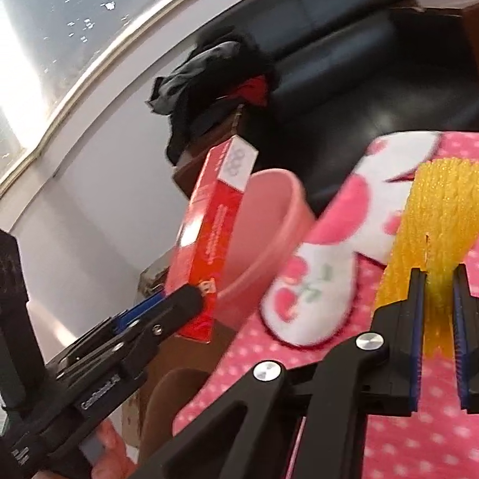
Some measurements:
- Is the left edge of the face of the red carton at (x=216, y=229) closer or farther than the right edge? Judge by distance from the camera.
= Closer
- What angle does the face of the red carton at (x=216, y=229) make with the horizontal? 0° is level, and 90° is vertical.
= 77°
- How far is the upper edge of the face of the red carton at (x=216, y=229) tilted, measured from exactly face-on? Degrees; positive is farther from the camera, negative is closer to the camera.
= 9
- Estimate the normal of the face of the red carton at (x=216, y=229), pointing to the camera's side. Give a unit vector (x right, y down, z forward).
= (0.42, -0.12, -0.90)
